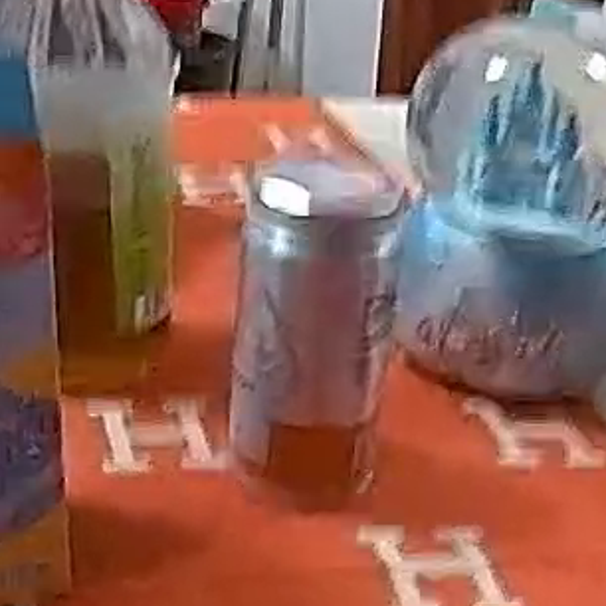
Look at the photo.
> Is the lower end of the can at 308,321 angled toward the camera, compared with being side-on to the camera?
Nope
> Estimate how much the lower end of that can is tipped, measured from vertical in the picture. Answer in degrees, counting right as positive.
-6
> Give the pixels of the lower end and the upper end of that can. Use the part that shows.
290,490 and 325,153
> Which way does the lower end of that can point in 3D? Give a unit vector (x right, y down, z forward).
(-0.10, 0.93, 0.35)
